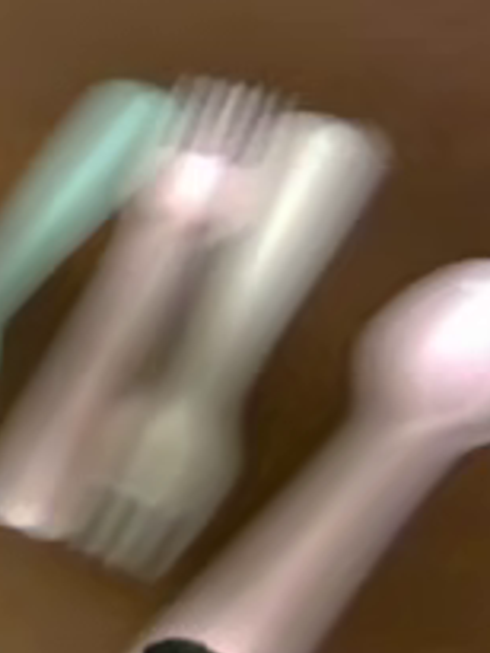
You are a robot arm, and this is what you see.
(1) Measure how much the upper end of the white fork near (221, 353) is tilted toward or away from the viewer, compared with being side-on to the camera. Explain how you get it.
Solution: Ends: upper (345, 122); lower (107, 564)
Axis, lower to upper (right, down, forward): (0.38, -0.82, 0.43)
Result: 25 deg away from the viewer
